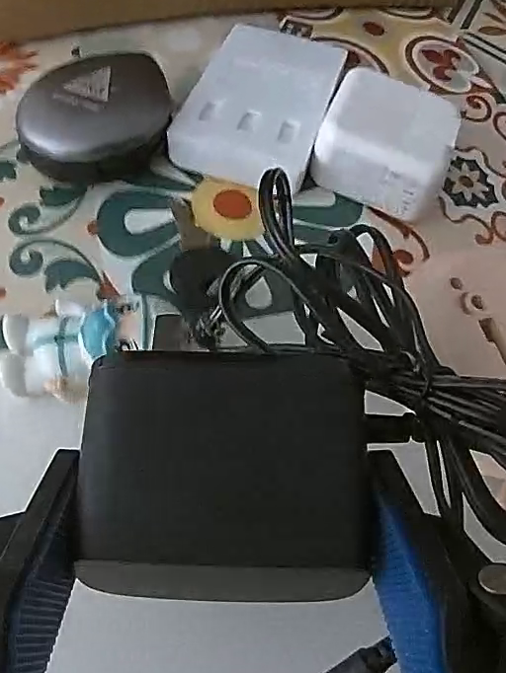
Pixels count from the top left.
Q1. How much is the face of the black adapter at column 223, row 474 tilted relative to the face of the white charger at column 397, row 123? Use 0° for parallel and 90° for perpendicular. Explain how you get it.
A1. Normal (right, down, forward): (0.05, -0.43, -0.90)
Other normal: (0.08, -0.43, -0.90)
Result: 2 degrees

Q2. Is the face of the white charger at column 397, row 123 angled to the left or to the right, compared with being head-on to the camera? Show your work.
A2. Normal (right, down, forward): (0.08, -0.43, -0.90)
Result: To the right

